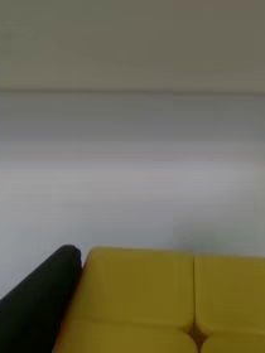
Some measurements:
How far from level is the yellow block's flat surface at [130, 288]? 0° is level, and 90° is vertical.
14 deg

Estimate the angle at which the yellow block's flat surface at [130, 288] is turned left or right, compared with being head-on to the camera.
left by 9 deg

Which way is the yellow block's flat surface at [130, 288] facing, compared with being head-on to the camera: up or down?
up

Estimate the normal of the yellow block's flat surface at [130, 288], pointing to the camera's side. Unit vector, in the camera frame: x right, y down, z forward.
[-0.13, -0.73, -0.68]

